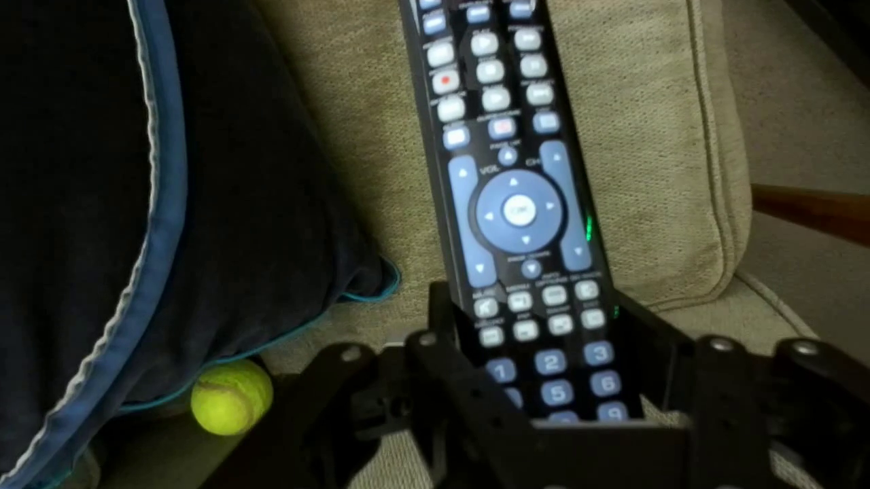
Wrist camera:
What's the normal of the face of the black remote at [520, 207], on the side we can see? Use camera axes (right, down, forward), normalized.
(-0.02, -0.11, -0.99)
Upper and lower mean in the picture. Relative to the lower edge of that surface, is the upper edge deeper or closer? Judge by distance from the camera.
Deeper.
